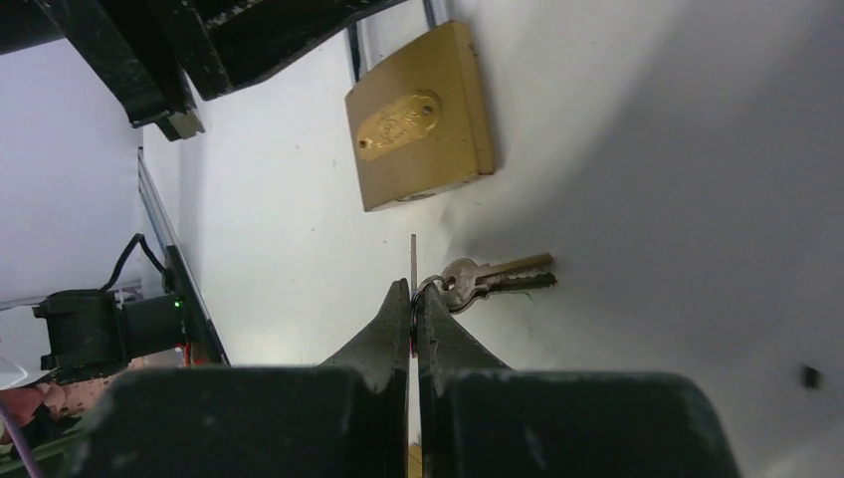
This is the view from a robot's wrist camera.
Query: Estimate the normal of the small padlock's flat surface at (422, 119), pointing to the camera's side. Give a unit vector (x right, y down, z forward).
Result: [-0.69, 0.12, -0.71]
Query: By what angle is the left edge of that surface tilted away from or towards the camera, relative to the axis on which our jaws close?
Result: away by 44 degrees
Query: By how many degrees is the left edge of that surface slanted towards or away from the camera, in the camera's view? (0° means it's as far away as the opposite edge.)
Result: away by 44 degrees
